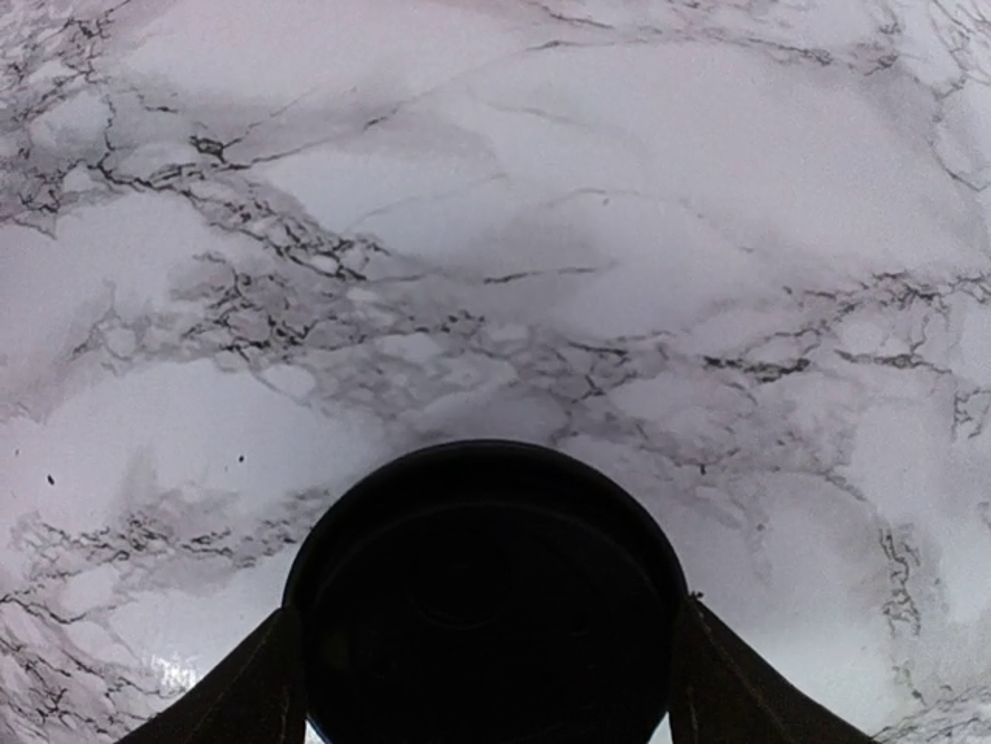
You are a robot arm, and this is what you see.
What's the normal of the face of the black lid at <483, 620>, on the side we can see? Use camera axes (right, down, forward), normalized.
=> (-0.03, -0.05, -1.00)
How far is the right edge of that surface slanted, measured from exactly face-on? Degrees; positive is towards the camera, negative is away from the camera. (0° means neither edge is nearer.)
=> 3
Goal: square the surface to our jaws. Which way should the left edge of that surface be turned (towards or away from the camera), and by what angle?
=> turn it 3° towards the camera
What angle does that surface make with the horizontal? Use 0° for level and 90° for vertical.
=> 3°
